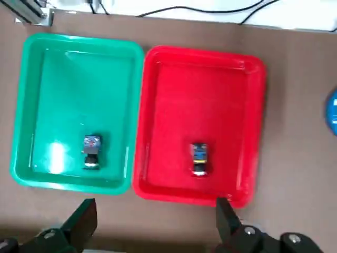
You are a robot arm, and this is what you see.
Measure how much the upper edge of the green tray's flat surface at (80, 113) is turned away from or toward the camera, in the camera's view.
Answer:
Away from the camera by 4°.
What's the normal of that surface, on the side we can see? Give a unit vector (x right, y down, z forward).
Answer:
x=0.01, y=-0.01, z=-1.00
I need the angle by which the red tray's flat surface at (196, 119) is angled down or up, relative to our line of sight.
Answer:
Up by 3°.
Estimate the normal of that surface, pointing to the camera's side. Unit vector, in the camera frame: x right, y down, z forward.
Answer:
x=0.00, y=-0.01, z=-1.00
